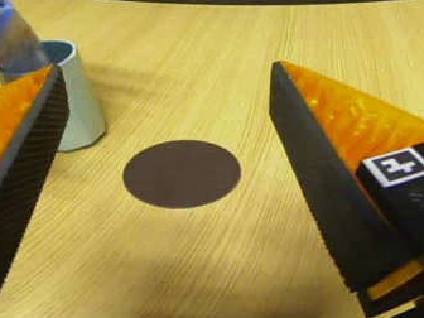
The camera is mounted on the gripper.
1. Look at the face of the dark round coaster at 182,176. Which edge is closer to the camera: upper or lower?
lower
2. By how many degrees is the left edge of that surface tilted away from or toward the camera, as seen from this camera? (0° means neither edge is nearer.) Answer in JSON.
{"direction": "away", "degrees": 8}
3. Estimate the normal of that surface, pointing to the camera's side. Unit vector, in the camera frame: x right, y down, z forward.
x=-0.08, y=-0.68, z=-0.72
